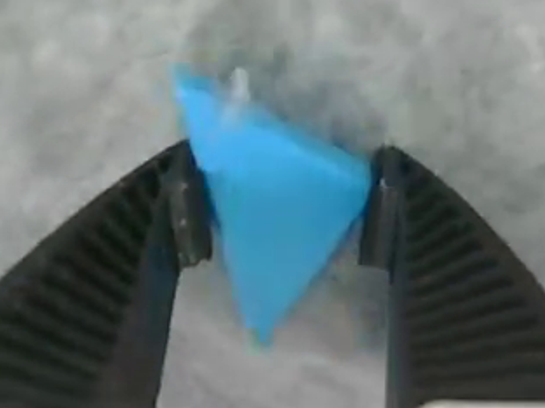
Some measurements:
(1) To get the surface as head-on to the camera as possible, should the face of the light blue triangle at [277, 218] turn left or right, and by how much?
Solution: turn it right by 7°
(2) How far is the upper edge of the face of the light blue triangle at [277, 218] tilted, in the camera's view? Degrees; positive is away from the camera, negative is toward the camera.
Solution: -36
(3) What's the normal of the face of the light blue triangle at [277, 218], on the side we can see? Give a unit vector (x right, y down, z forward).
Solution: x=-0.10, y=0.57, z=-0.81
